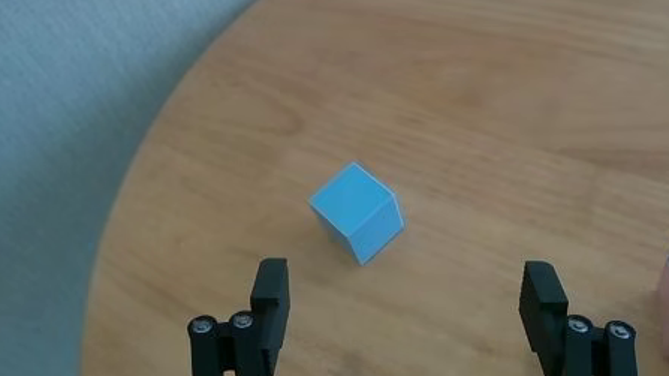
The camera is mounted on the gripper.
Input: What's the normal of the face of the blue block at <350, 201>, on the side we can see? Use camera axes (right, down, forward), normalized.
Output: (-0.25, -0.54, -0.80)
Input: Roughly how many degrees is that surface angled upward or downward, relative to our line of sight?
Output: Upward by 32 degrees
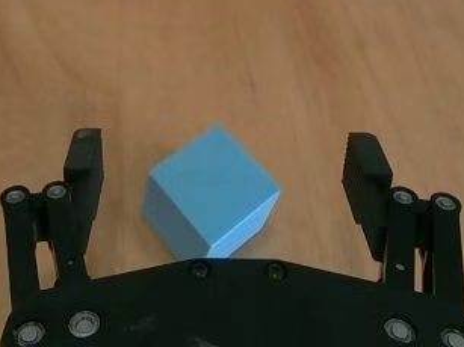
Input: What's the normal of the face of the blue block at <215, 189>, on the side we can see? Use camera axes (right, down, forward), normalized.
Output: (0.19, -0.47, -0.86)
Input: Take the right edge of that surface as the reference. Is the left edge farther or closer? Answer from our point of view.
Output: Closer
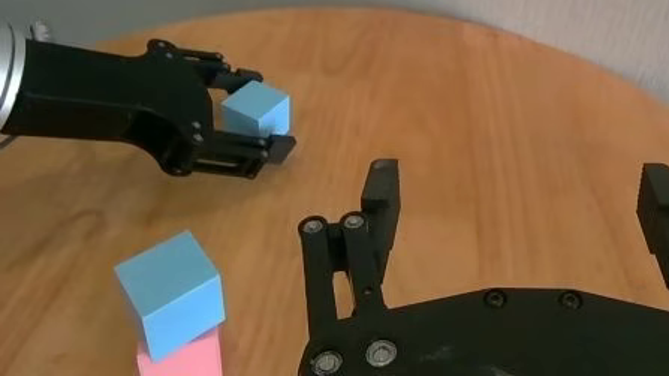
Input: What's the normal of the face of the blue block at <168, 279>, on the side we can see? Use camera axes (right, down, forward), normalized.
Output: (-0.01, -0.71, -0.71)
